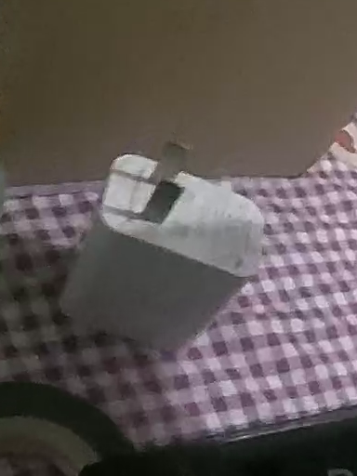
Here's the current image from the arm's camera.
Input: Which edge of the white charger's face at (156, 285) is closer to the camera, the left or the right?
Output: Right.
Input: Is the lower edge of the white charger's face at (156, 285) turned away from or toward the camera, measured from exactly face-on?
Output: Away.
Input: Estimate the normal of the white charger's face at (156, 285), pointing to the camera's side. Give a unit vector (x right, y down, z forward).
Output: [-0.14, 0.74, -0.65]
